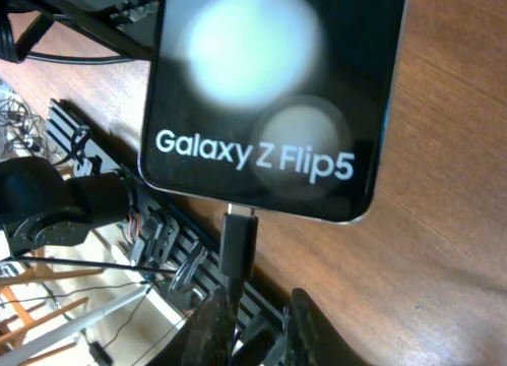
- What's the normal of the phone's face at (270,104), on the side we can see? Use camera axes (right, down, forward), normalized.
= [-0.29, 0.02, -0.96]
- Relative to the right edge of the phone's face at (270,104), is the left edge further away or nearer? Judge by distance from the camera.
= Further away
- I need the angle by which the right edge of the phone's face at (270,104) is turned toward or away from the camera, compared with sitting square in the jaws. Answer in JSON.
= {"direction": "toward", "degrees": 15}
